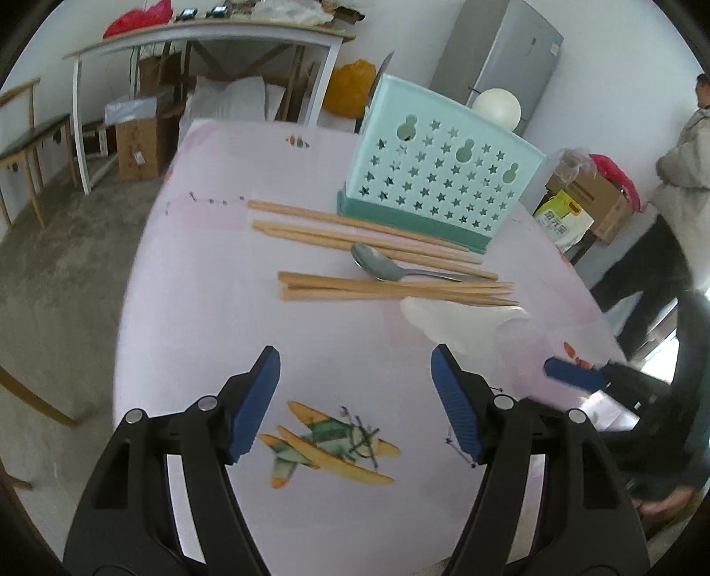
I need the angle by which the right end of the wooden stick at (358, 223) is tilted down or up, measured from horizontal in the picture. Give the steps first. Ends: right (469, 250); left (247, 204)
Result: Down by 12°.
